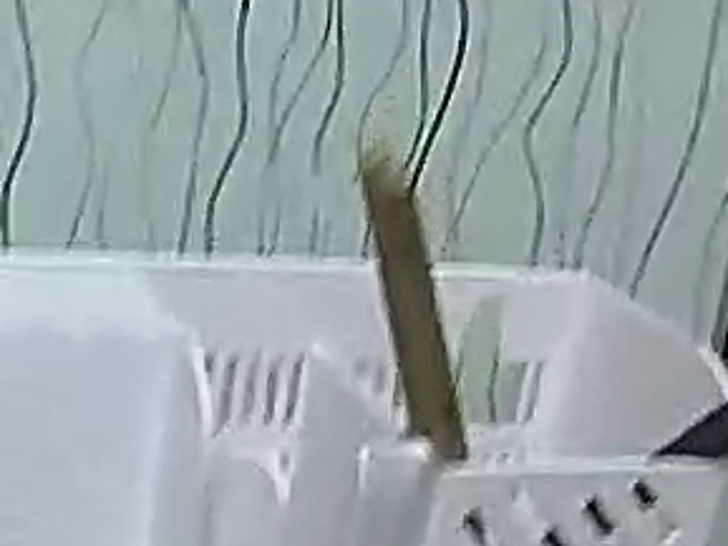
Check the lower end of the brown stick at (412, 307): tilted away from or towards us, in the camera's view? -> away from us
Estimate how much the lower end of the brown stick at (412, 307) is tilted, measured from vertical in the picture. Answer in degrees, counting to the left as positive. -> -11
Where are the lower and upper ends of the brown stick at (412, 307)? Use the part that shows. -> (443, 466) and (379, 150)
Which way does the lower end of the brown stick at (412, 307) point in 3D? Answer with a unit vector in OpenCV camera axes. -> [0.15, 0.67, 0.73]
